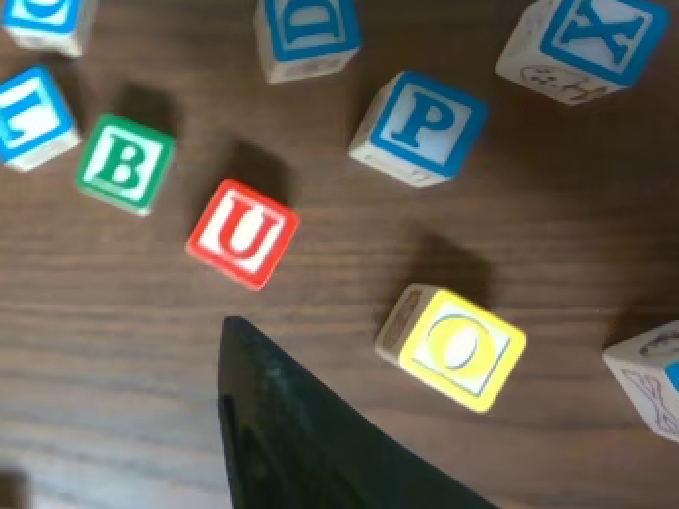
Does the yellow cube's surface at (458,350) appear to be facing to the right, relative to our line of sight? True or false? true
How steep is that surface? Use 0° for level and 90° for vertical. 2°
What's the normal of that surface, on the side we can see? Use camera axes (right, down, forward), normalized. [0.19, 0.01, -0.98]
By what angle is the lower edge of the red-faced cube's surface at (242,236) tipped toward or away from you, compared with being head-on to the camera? 1° toward me
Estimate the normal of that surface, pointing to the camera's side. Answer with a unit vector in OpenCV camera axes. [0.19, 0.00, -0.98]
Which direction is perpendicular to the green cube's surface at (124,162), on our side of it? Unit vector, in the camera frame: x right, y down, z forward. [0.20, 0.01, -0.98]
